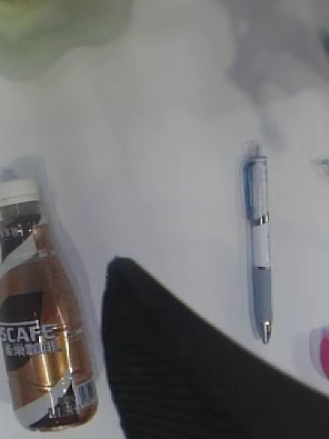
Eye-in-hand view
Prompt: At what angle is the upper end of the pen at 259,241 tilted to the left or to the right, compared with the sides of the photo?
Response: To the left by 3°.

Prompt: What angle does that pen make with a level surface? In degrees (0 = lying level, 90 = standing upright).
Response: 0°.

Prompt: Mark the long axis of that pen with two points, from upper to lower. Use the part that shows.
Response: 255,145 and 265,343

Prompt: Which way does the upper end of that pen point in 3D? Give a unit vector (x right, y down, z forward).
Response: [-0.01, -1.00, 0.02]

